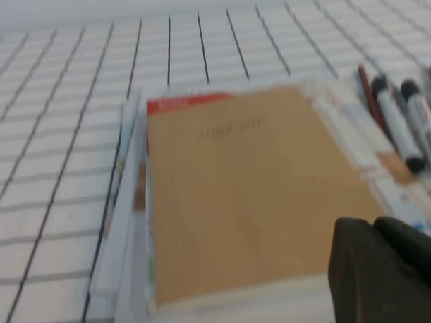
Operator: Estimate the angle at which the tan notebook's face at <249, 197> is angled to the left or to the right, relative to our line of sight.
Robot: Left by 6°.
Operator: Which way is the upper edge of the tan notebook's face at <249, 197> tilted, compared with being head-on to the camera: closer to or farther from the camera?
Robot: Farther.
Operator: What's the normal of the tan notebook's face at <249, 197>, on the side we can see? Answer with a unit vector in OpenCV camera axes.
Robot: x=-0.13, y=-0.78, z=-0.61
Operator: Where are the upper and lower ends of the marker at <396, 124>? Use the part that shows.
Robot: <374, 78> and <419, 171>
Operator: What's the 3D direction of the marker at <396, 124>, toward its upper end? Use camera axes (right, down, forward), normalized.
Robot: x=0.09, y=-0.59, z=0.80
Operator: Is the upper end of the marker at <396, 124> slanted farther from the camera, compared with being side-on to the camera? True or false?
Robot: True.
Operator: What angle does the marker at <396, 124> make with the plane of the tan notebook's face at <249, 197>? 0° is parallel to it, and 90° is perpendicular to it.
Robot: 2°.
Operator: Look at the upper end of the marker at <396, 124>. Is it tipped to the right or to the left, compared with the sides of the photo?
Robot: Left.
